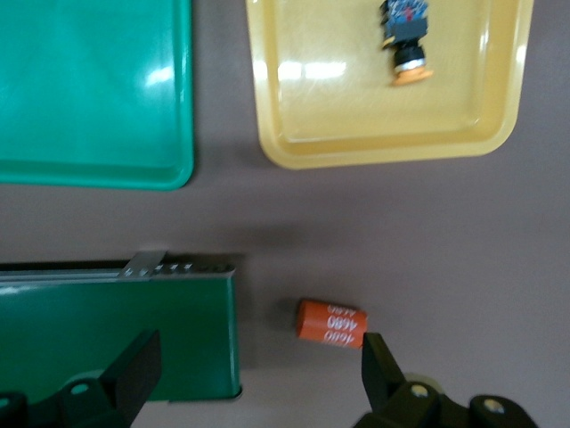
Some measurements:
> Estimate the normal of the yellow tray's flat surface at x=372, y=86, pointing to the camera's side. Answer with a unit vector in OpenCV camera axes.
[0.05, 0.29, -0.96]
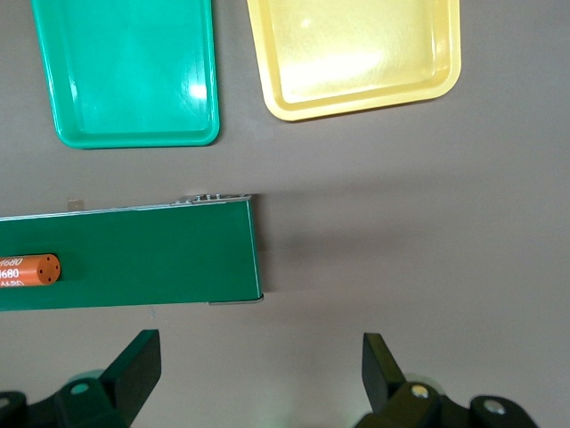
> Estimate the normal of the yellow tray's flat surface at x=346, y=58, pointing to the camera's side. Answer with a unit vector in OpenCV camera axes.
[-0.08, 0.25, -0.96]
